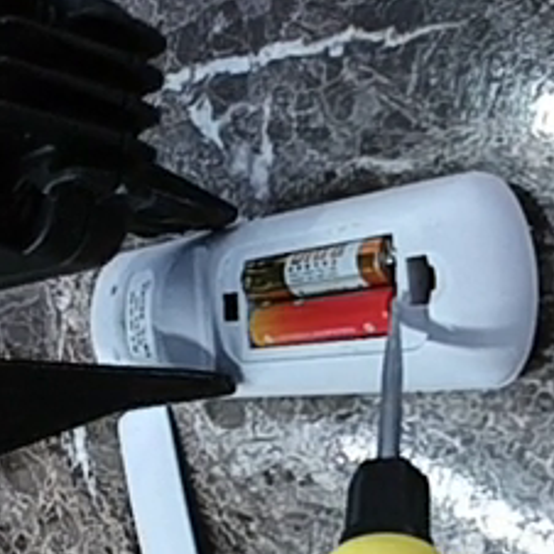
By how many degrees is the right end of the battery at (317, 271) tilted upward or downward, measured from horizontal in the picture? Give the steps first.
Ends: right (393, 259); left (241, 283)
Result: up by 9°
